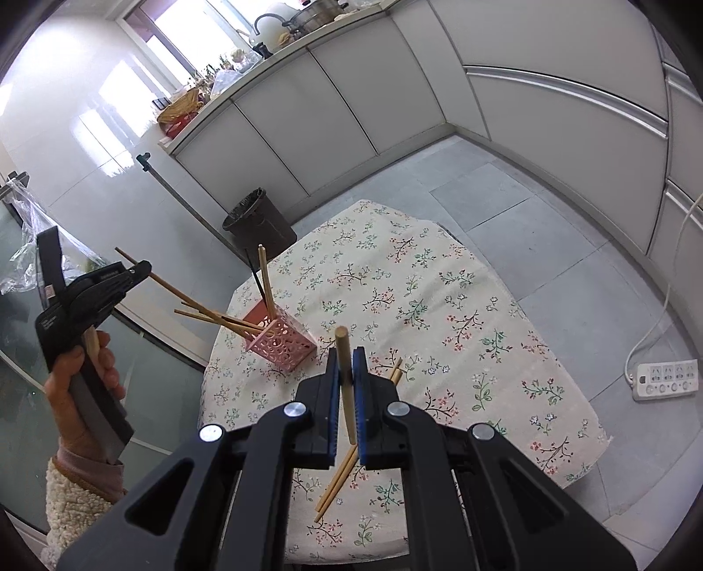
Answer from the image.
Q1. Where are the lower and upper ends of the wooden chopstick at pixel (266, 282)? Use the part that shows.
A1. (273, 320) and (260, 244)

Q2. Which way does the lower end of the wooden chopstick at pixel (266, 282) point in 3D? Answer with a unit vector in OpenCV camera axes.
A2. x=-0.09, y=0.74, z=0.67

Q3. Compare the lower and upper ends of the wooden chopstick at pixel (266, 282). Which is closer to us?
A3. The upper end.

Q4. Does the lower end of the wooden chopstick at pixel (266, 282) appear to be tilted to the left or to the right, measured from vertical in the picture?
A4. To the right.

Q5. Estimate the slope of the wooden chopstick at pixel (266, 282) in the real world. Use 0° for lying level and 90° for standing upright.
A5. 55°.

